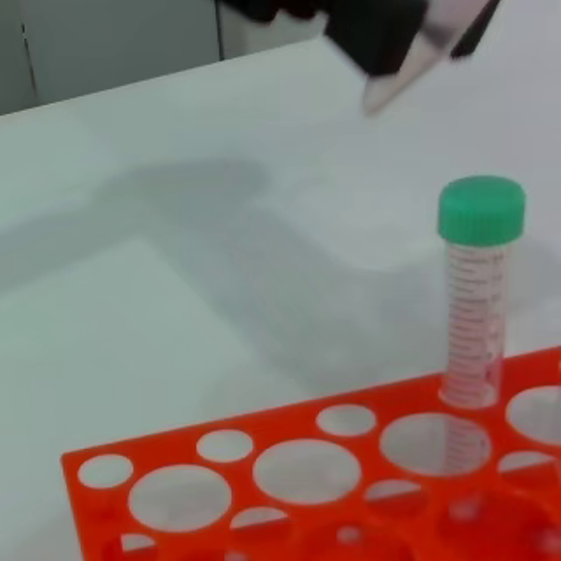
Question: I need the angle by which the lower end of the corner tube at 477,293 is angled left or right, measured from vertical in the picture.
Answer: left by 1 degree

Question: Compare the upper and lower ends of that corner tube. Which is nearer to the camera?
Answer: upper

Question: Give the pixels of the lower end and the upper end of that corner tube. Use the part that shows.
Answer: 475,408 and 479,176

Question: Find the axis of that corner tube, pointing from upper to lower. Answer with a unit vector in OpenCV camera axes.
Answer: x=0.09, y=0.85, z=0.53

